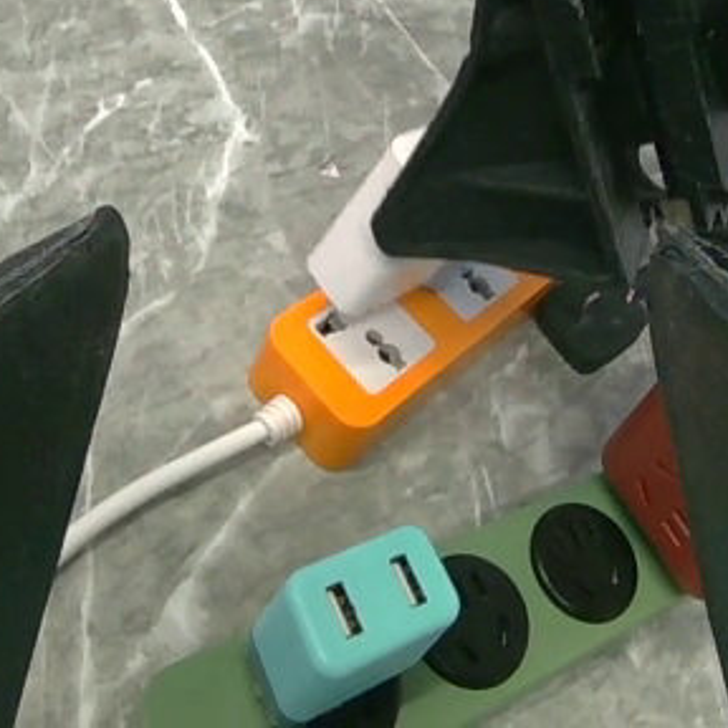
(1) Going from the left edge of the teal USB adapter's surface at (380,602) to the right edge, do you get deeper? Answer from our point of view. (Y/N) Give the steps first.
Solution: Normal (right, down, forward): x=0.27, y=-0.51, z=-0.82
Result: Y
